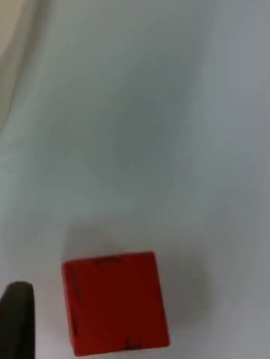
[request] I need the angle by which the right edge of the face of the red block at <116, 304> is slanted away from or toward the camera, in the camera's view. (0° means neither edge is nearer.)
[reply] 6° away
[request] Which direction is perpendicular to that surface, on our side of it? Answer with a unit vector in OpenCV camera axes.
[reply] x=0.14, y=-0.25, z=-0.96
